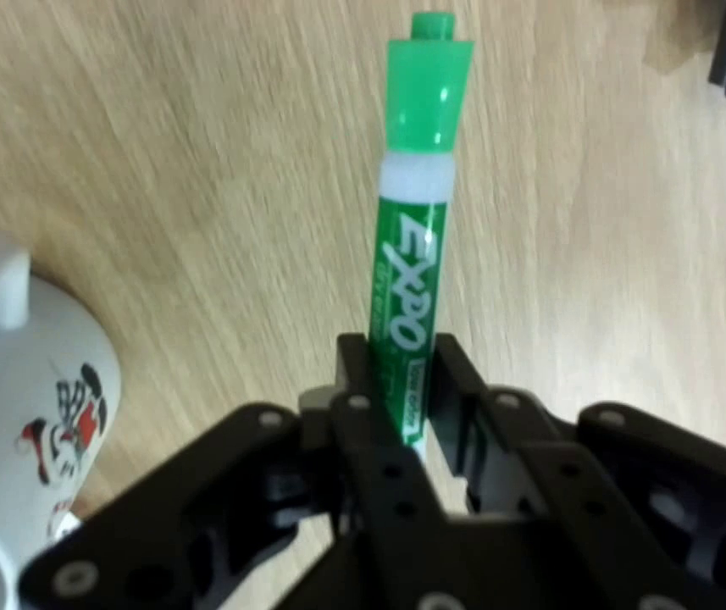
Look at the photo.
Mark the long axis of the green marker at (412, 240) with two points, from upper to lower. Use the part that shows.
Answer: (437, 13) and (389, 449)
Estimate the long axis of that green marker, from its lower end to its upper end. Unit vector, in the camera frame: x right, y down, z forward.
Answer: (0.08, -0.93, -0.35)
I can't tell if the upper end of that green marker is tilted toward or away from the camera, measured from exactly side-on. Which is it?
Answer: toward
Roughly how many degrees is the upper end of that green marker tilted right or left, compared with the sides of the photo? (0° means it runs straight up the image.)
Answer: 6° right
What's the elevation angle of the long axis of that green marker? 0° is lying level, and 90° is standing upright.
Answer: 9°
